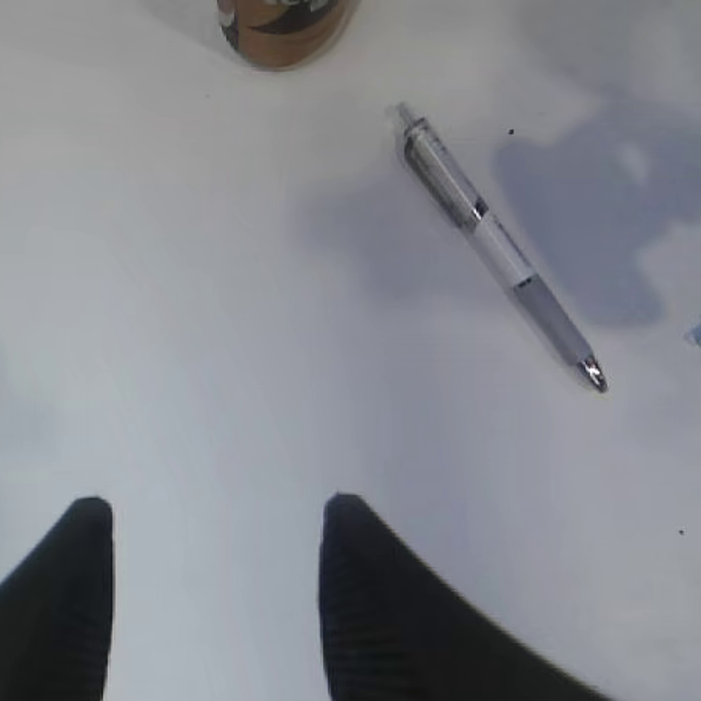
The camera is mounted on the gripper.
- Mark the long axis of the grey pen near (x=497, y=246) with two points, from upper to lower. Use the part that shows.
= (x=393, y=109) and (x=607, y=390)
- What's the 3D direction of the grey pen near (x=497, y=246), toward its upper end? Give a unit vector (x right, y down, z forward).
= [-0.57, -0.82, 0.04]
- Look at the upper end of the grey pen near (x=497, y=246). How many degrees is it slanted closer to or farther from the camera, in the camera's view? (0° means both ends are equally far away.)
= 3° farther
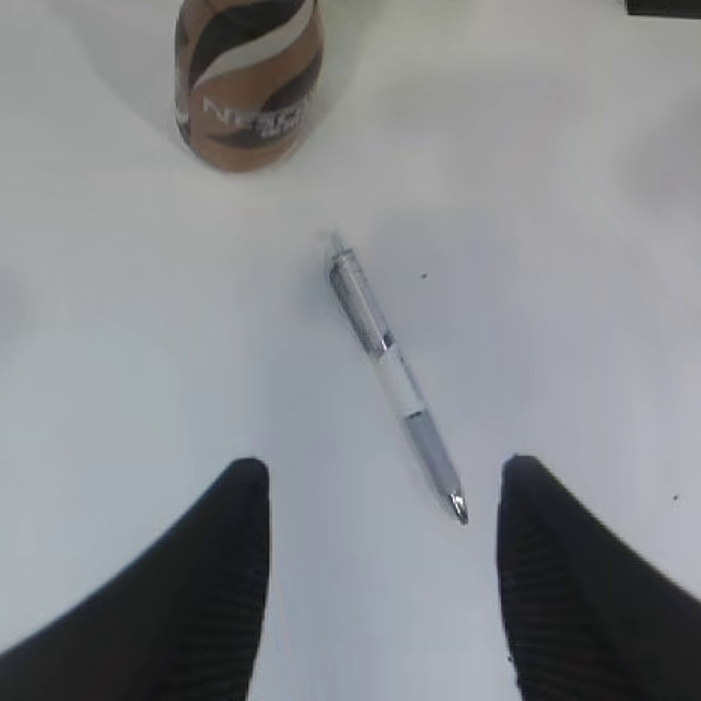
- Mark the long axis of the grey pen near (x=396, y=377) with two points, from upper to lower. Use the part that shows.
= (x=329, y=238) and (x=466, y=522)
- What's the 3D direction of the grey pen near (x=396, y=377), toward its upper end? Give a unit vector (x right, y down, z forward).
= [-0.43, -0.90, 0.05]
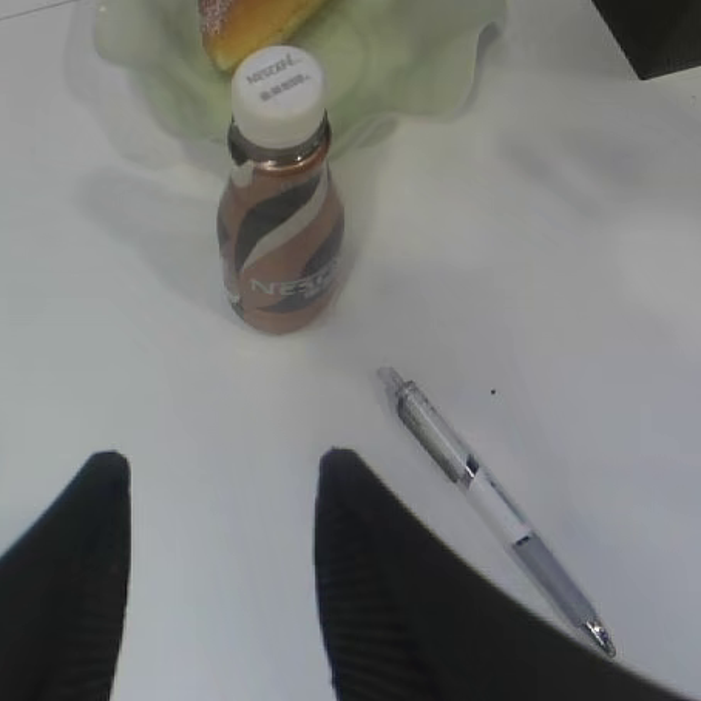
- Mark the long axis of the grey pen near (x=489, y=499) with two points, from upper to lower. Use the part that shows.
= (x=381, y=369) and (x=616, y=655)
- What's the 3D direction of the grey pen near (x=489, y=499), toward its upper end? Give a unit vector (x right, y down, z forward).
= [-0.61, -0.76, 0.23]
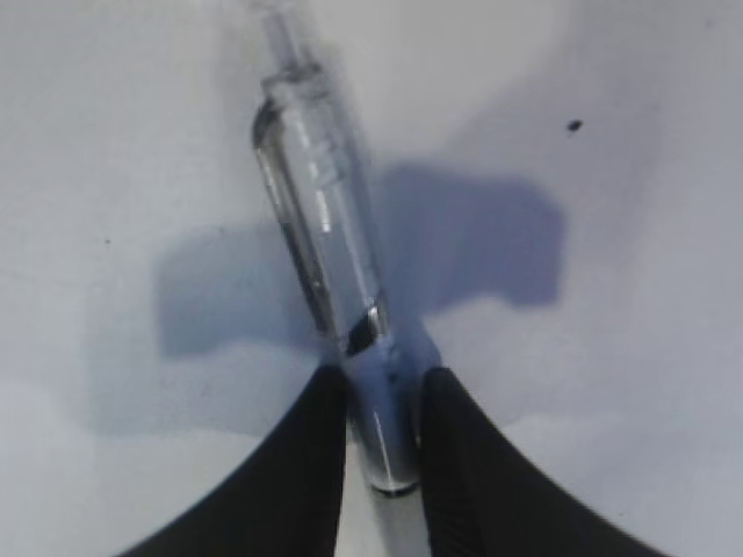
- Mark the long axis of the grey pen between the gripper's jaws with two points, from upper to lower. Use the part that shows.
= (x=262, y=10) and (x=404, y=492)
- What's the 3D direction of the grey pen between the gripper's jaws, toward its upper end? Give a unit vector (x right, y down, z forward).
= [-0.25, -0.91, -0.32]
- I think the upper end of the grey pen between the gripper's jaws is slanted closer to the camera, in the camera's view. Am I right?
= Yep
